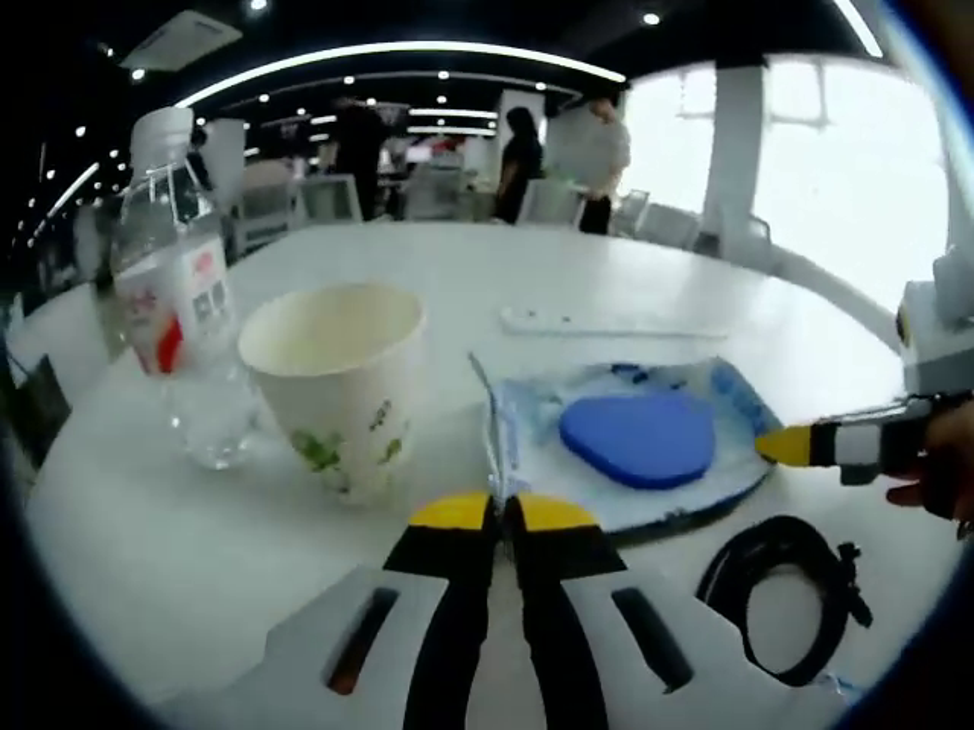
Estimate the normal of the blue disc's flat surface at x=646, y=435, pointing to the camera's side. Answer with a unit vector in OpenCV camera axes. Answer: (0.08, -0.85, -0.51)
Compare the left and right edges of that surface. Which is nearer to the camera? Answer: the left edge
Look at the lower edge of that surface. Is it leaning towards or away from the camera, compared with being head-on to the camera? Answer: towards the camera
